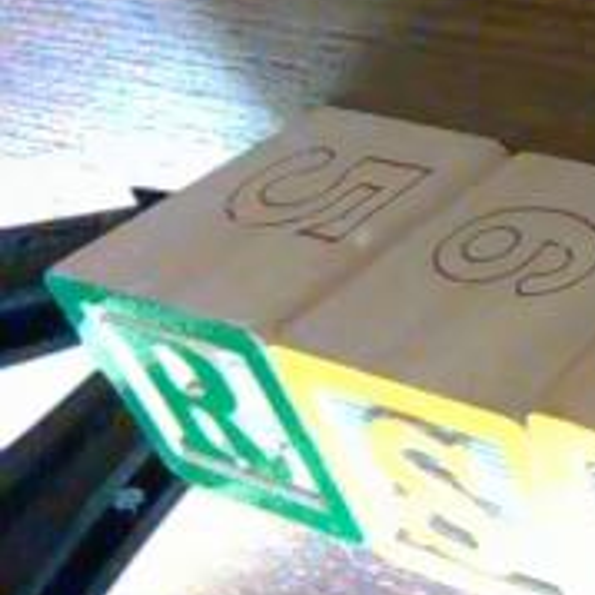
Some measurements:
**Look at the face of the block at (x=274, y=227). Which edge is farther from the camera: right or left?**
Left.

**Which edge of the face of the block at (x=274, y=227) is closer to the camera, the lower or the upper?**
Lower.

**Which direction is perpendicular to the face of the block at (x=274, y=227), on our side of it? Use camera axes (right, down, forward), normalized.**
[-0.40, -0.73, -0.55]

